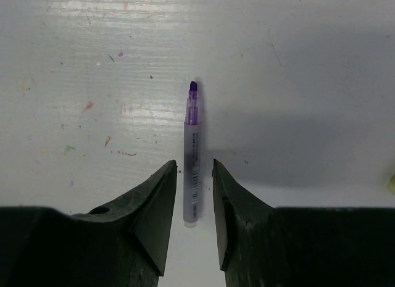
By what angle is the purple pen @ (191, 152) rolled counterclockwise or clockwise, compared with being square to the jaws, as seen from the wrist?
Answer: 3 deg clockwise.
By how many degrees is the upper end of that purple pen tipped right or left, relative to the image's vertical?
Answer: 1 deg right.
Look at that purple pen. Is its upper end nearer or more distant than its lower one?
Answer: Nearer.
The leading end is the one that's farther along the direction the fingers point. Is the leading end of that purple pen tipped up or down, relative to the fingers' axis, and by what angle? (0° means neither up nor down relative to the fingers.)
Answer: 58 deg up.
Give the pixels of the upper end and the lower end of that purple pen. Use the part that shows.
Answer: (193, 81) and (189, 226)
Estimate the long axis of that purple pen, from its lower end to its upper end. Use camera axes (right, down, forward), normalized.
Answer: [0.03, -0.94, -0.33]
